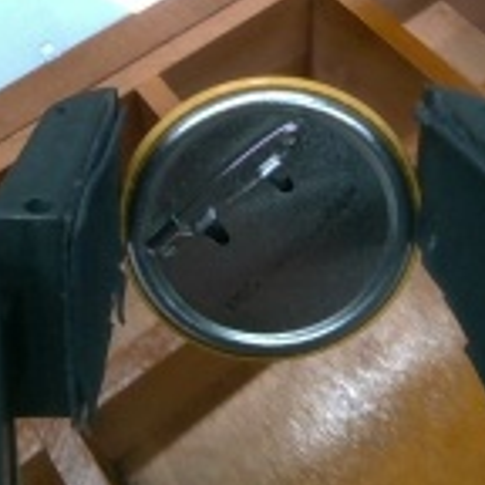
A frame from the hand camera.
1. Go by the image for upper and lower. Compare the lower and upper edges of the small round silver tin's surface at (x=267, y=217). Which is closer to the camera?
upper
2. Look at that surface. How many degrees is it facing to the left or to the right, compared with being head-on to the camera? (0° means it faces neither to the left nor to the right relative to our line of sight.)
4 degrees right
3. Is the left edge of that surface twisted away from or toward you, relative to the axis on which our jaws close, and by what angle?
2 degrees away
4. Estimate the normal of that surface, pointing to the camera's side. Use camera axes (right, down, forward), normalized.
x=0.03, y=0.26, z=-0.97
